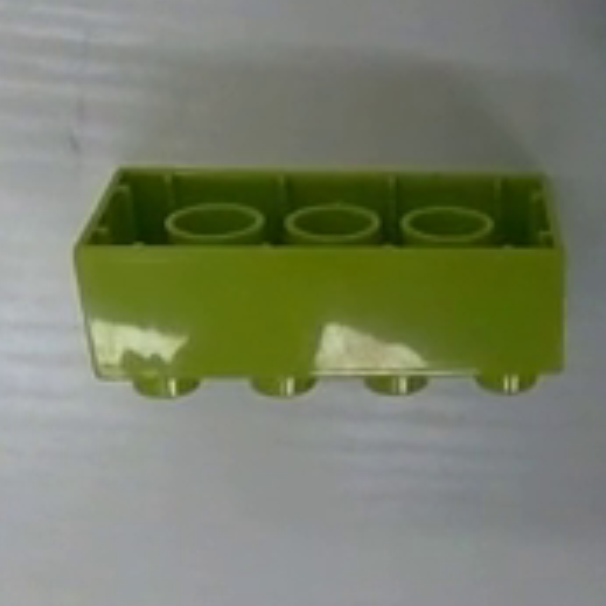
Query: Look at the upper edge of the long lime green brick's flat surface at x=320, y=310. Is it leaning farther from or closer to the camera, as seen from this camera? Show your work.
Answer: Normal (right, down, forward): (-0.07, 0.39, -0.92)
Result: closer to the camera
